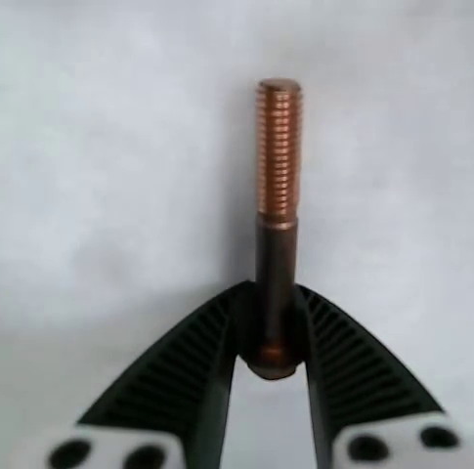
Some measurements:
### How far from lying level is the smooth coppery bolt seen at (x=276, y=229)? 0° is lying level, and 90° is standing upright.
4 degrees.

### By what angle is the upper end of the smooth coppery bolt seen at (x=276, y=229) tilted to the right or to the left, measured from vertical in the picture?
Right by 2 degrees.

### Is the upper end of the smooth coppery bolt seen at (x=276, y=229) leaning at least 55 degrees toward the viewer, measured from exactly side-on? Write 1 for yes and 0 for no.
0

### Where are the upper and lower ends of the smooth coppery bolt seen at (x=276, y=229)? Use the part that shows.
(x=281, y=78) and (x=270, y=378)

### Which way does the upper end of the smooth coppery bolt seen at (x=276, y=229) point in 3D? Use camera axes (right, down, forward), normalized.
(-0.01, -0.88, -0.47)

